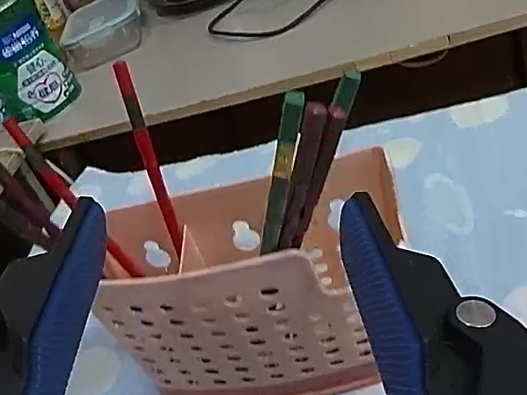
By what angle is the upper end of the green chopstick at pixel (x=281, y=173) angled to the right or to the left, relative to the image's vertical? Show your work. Ends: upper (x=295, y=90); lower (x=266, y=255)
Result: right by 10°
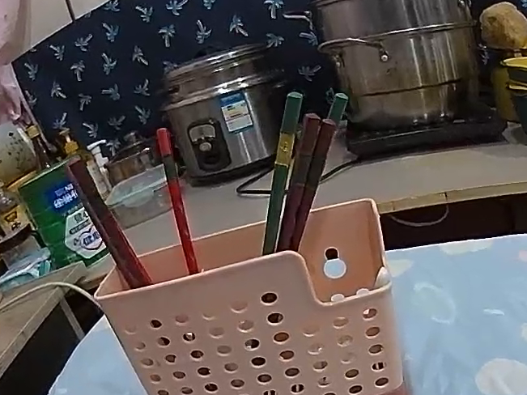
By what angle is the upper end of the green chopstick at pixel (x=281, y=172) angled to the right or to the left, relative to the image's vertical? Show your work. Ends: upper (x=294, y=91); lower (x=268, y=255)
Result: right by 9°
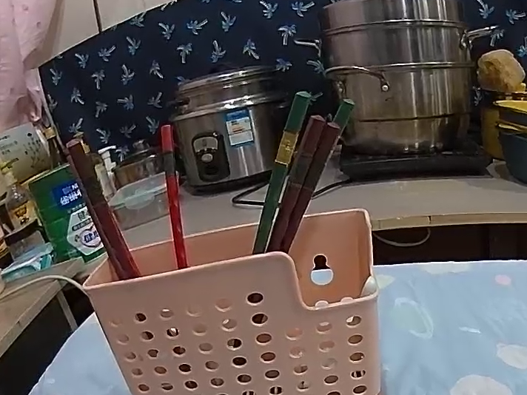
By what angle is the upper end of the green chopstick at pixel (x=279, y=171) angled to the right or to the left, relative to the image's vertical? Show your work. Ends: upper (x=304, y=91); lower (x=258, y=254)
Result: right by 16°
